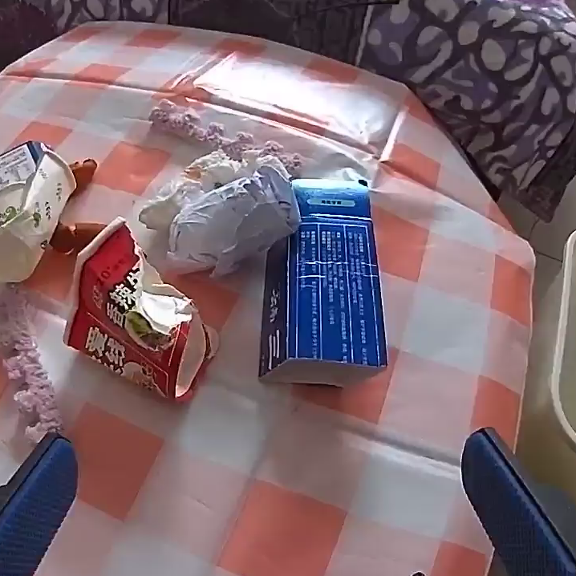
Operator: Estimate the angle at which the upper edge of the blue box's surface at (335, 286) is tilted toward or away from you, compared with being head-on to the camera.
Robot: 36° away
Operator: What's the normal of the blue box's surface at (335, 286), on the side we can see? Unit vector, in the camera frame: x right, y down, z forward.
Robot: (0.02, -0.58, -0.81)
